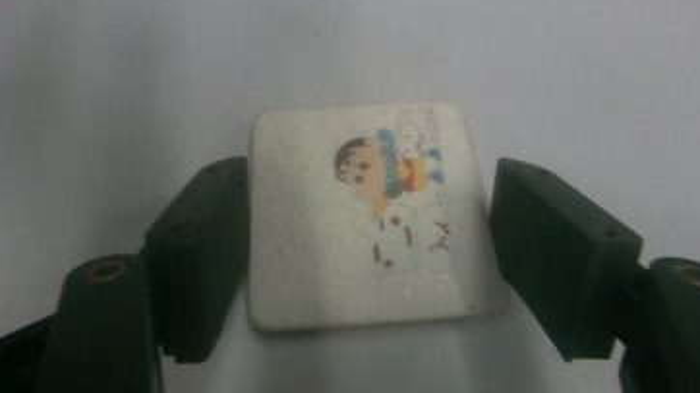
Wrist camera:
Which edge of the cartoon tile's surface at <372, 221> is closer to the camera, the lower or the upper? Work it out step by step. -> Normal (right, down, forward): [0.04, -0.30, -0.95]
Result: The lower edge.
